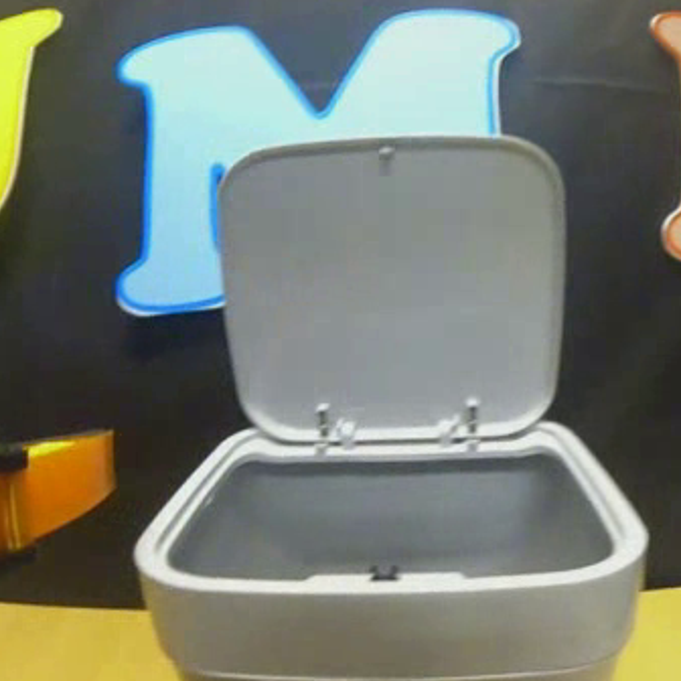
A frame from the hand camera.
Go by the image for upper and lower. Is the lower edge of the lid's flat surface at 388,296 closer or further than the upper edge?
Further.
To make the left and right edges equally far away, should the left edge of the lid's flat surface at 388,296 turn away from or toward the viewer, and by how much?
Turn it 5° toward the viewer.
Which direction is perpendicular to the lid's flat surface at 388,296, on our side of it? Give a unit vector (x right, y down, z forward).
x=-0.15, y=0.25, z=-0.96
